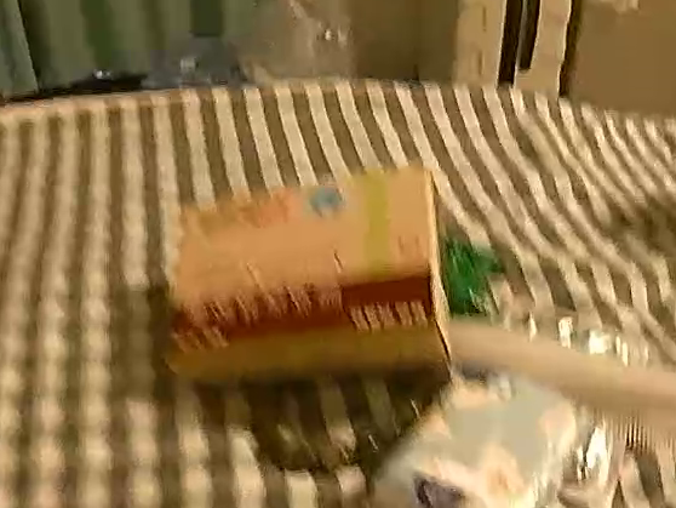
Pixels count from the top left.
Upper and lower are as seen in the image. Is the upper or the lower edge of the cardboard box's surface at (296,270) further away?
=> upper
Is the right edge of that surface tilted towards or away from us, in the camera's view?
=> towards
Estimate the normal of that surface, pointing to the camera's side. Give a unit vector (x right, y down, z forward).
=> [-0.27, -0.54, -0.80]
